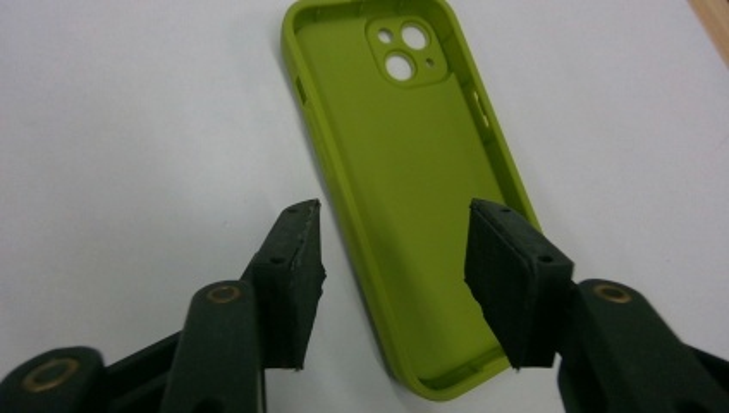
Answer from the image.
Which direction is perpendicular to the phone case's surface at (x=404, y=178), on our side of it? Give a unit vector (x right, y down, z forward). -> x=0.27, y=-0.19, z=-0.94
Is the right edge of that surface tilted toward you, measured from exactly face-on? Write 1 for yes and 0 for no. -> 0
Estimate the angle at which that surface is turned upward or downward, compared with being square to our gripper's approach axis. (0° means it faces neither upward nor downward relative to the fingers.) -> 29 deg upward
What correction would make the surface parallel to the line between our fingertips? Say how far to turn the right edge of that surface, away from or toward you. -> turn it 15 deg toward me
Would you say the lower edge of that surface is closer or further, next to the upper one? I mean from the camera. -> closer
